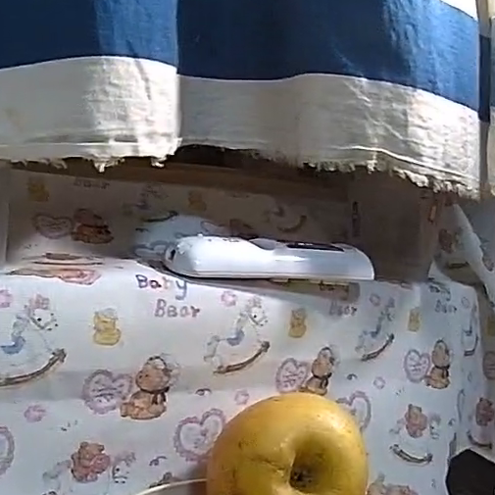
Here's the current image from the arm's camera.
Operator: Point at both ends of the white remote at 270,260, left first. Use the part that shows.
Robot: 166,256 and 374,266
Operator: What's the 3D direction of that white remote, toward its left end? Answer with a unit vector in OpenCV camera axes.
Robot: (-0.88, -0.03, -0.47)
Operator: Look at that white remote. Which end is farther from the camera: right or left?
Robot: right
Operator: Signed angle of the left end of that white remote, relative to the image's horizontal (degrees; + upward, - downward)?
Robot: 3
